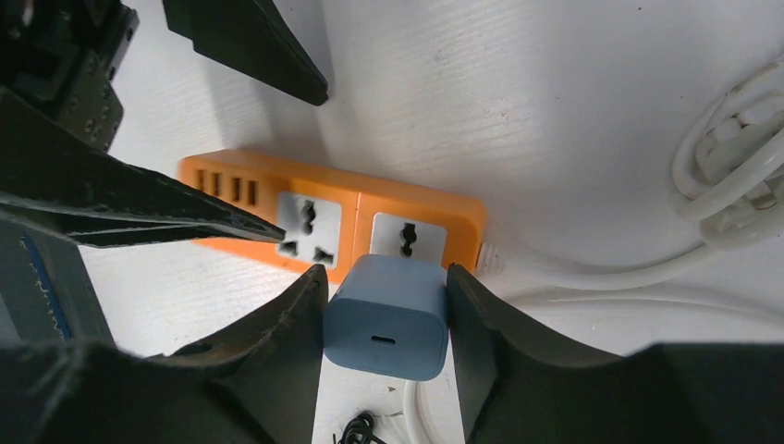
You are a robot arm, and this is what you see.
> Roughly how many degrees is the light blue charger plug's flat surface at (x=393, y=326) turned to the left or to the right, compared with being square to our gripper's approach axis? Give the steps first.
Normal (right, down, forward): [-0.11, 0.23, -0.97]
Fingers: [0.00, -0.77, 0.64]
Result: Left by 7°.
